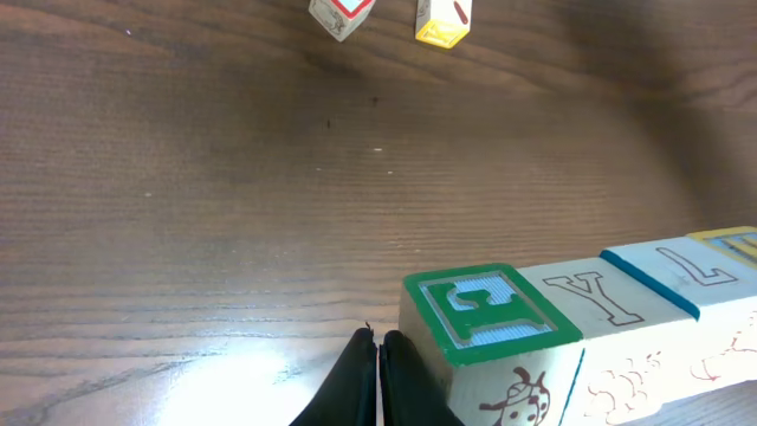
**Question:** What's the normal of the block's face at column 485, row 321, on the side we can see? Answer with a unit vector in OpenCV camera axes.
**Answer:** [0.01, -0.88, -0.47]

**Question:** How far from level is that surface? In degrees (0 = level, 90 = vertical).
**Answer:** 61 deg.

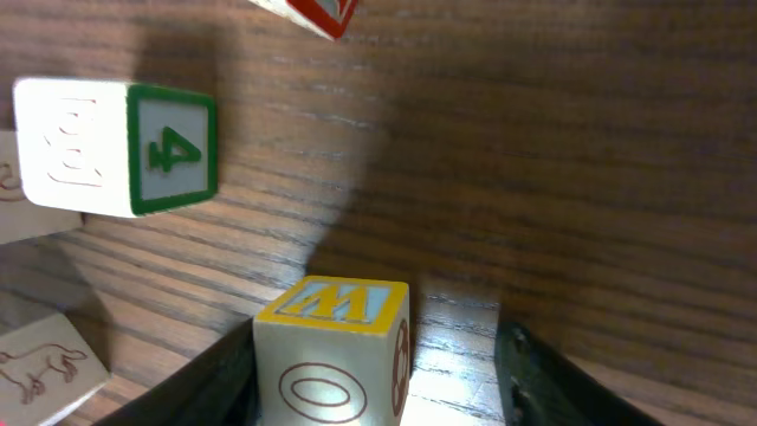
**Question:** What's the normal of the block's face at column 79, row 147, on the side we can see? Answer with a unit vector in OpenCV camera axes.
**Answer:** [-0.21, 0.15, -0.97]

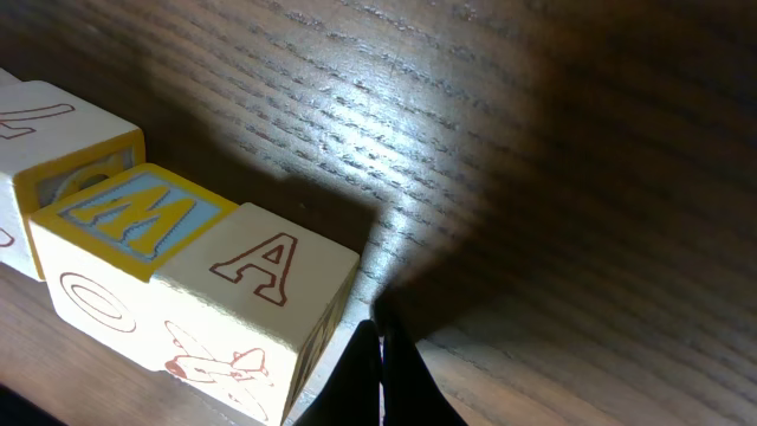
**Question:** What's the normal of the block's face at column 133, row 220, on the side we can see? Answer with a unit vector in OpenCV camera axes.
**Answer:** [0.26, -0.75, -0.61]

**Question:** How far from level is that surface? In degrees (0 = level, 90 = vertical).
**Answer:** 87 deg.

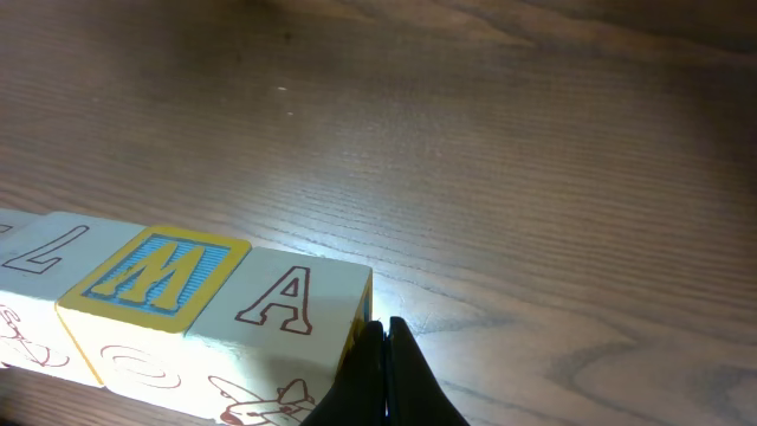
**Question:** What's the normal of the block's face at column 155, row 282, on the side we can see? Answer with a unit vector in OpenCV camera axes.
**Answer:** [-0.02, -0.82, -0.57]

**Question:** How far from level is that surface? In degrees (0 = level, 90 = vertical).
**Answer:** 63 deg.

